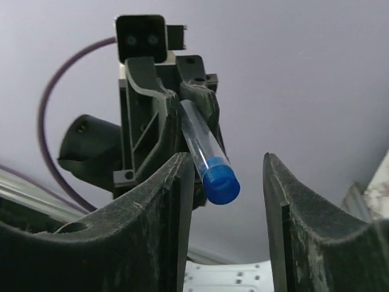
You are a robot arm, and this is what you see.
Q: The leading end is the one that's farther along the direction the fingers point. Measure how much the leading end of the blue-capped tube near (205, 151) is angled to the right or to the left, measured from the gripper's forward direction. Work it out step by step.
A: Ends: upper (180, 101); lower (229, 202)
Axis, lower to upper (right, down, forward): [-0.21, -0.47, 0.86]
Fingers: [0.08, -0.82, 0.57]
Result: 21° to the left
